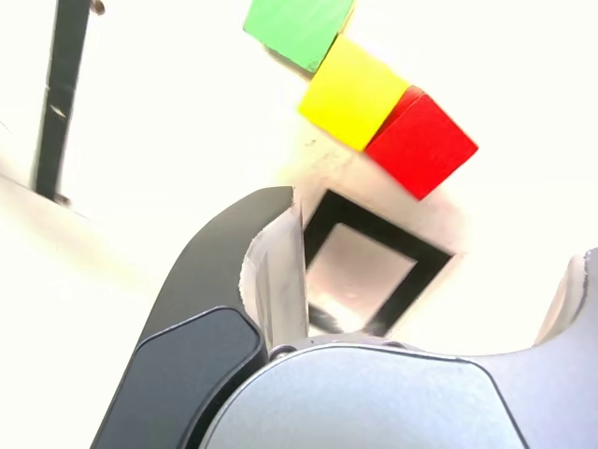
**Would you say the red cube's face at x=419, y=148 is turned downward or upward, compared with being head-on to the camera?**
Down.

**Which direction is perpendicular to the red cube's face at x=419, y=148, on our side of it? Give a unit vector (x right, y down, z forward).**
[-0.15, 0.44, -0.89]

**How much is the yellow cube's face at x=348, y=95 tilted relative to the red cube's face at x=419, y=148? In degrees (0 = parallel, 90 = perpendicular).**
1°.

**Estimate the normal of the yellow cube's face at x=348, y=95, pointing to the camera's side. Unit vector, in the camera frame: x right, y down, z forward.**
[-0.16, 0.43, -0.89]

